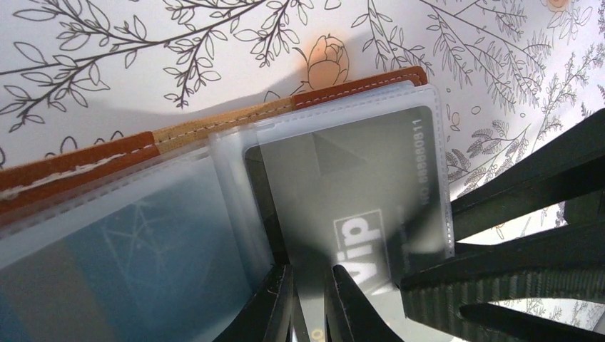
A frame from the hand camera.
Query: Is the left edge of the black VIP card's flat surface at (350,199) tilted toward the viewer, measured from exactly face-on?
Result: Yes.
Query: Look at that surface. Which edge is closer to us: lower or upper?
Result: The upper edge.
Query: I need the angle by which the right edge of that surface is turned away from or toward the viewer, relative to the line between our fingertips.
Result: Away from the viewer by 9°.
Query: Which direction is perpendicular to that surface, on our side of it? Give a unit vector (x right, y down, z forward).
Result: x=0.14, y=0.27, z=-0.95
